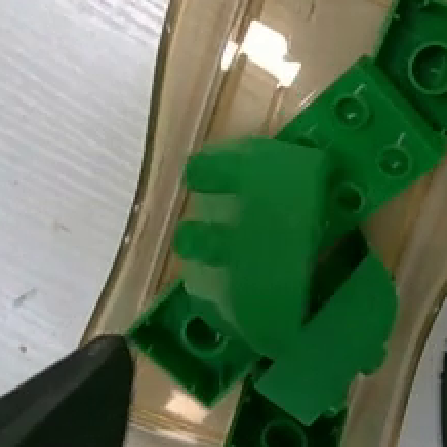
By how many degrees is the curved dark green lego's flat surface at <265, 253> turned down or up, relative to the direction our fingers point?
36° up.
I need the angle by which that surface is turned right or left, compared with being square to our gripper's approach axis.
3° right.
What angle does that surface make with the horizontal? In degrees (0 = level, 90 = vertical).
4°.
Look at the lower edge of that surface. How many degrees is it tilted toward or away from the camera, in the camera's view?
14° away.
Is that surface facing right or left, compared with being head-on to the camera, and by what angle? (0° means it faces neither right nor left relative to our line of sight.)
1° left.
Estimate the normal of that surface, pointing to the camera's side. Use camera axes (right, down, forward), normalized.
x=-0.06, y=0.20, z=-0.98
